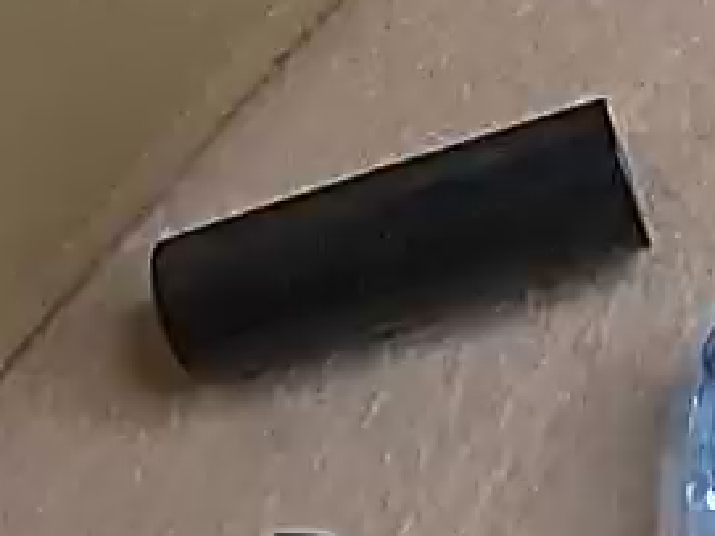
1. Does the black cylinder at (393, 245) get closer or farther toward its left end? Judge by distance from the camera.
farther
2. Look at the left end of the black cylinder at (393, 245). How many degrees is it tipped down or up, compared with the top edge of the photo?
down by 19 deg
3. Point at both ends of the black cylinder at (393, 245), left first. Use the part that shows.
(159, 325) and (628, 165)
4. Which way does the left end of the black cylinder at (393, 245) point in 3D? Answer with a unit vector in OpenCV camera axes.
(-0.93, 0.32, 0.20)
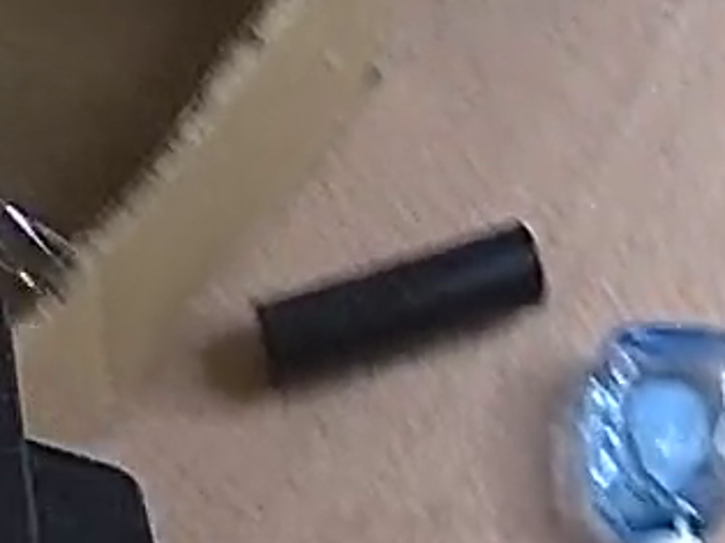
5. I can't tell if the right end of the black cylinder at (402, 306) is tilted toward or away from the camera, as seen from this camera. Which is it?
away from the camera
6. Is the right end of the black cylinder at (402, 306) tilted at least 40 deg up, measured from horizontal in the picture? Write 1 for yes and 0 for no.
0
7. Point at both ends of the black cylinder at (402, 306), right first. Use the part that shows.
(541, 259) and (261, 349)
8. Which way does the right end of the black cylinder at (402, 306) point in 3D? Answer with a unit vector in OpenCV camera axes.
(0.94, -0.28, 0.20)
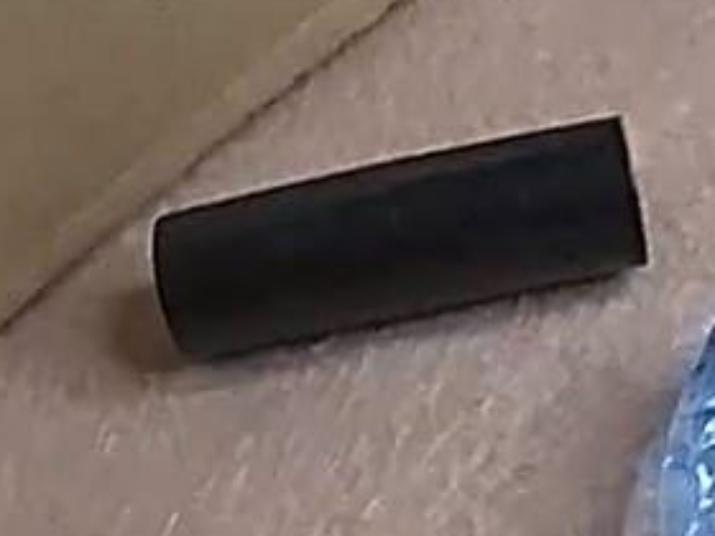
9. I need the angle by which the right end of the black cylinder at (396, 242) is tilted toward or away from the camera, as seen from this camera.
toward the camera by 5 deg
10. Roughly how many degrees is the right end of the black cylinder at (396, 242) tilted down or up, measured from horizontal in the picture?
up by 12 deg
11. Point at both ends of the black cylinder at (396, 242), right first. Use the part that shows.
(638, 194) and (156, 297)
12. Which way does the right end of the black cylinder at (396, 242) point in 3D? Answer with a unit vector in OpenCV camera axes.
(0.97, -0.21, -0.12)
